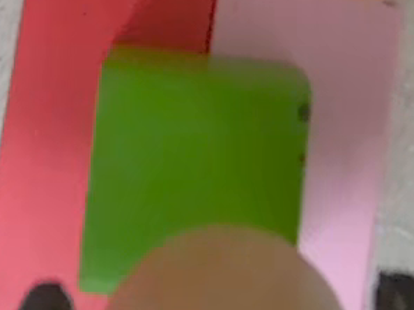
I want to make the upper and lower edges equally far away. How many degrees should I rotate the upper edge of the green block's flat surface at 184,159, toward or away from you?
turn it 14 degrees away from me
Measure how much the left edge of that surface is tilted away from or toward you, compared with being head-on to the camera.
2 degrees away
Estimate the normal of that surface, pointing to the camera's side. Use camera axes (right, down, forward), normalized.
[-0.02, 0.24, -0.97]
